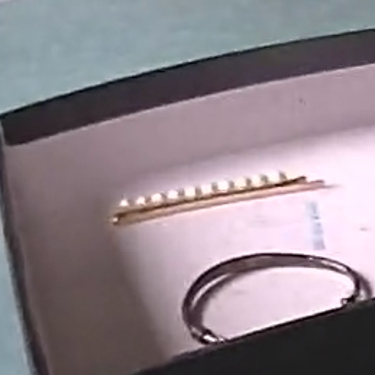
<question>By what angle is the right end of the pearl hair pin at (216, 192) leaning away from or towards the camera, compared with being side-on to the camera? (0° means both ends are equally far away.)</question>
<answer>2° away.</answer>
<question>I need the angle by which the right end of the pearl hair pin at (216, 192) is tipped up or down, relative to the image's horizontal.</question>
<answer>10° up.</answer>
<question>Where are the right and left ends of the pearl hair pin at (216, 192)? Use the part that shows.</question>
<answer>(321, 176) and (111, 213)</answer>
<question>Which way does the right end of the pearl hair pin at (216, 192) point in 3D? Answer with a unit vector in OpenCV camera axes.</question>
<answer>(0.99, -0.15, 0.00)</answer>
